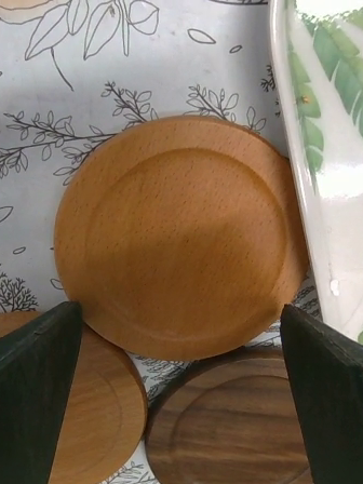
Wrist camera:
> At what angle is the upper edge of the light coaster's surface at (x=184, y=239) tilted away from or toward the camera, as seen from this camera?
19° toward
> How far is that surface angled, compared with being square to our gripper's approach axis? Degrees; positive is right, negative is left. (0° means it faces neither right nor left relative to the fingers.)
7
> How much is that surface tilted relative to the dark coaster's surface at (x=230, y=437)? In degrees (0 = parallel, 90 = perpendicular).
0°
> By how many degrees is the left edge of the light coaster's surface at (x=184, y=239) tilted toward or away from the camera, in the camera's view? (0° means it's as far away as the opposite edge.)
6° toward
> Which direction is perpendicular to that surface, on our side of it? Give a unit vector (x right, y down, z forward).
x=0.09, y=0.33, z=-0.94
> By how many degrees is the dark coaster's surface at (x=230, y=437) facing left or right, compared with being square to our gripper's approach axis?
7° right
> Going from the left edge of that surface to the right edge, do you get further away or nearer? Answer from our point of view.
Further away
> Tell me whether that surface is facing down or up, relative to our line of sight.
Down
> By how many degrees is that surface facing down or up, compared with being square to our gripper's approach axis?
28° up
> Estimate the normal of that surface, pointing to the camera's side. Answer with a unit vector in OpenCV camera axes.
x=0.09, y=0.34, z=-0.94
